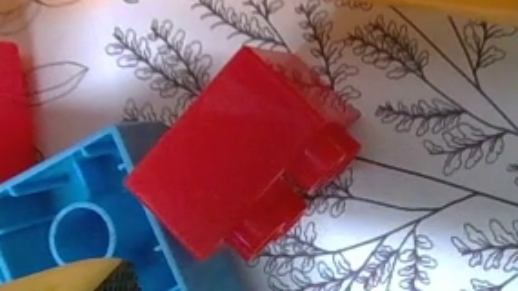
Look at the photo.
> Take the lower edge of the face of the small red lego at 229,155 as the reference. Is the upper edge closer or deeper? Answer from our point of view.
Closer
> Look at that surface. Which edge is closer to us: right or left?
Right
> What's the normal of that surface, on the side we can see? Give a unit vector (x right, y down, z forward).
[-0.25, 0.13, -0.96]
